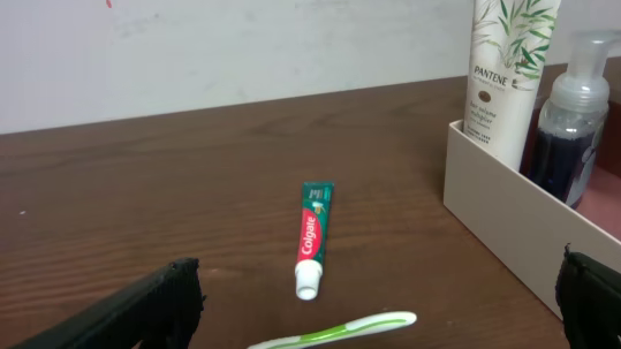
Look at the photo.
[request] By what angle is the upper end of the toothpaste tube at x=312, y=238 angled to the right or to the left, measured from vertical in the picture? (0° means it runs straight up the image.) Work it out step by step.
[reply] Ends: upper x=317, y=181; lower x=307, y=300
Result: right by 5°
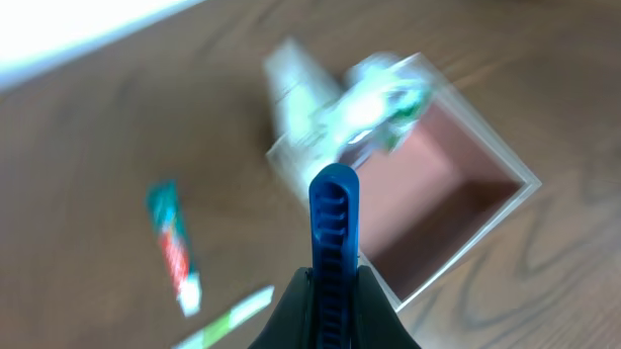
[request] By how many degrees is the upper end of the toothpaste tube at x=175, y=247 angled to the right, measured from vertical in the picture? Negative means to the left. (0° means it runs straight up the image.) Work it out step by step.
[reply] Ends: upper x=156, y=184; lower x=194, y=313
Result: -16
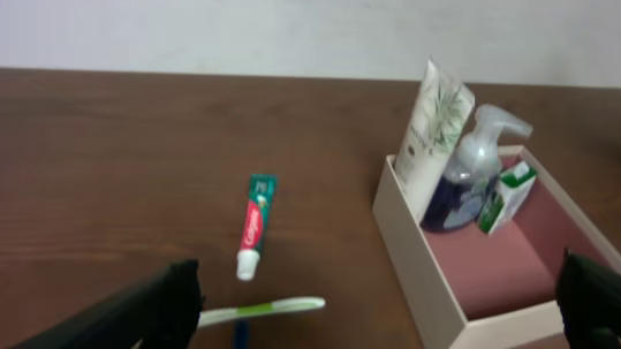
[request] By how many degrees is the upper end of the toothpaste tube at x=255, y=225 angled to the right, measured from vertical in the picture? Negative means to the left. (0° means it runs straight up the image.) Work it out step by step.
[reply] Ends: upper x=265, y=174; lower x=244, y=280
Result: 11
